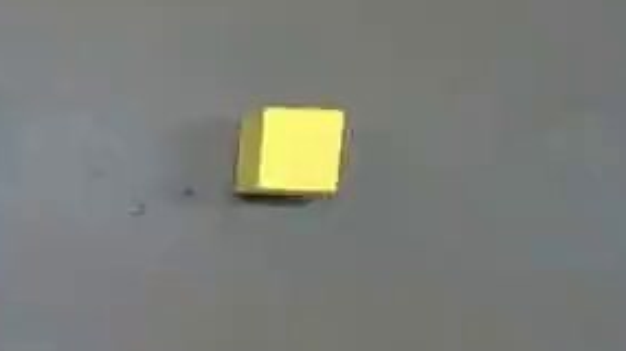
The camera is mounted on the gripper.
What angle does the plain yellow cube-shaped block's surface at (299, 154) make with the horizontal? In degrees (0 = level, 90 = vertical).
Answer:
2°
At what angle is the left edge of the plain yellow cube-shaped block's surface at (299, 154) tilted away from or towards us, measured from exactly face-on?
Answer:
19° towards us
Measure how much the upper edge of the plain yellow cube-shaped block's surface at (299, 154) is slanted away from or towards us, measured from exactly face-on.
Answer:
8° away from us
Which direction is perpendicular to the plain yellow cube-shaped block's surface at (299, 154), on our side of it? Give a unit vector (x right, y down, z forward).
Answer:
[0.33, -0.10, -0.94]
